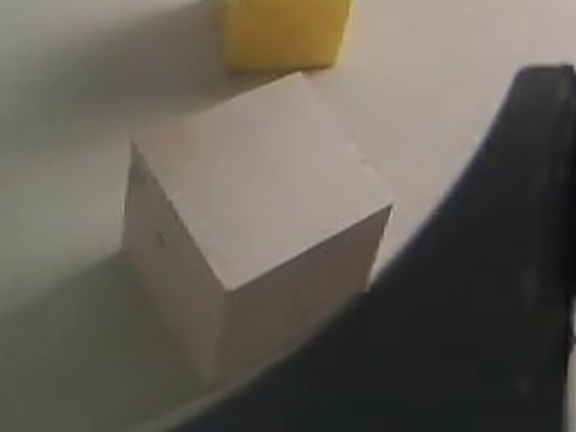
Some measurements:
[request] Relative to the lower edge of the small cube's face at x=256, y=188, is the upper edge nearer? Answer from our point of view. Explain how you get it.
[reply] Normal (right, down, forward): [0.12, -0.55, -0.82]
Result: no
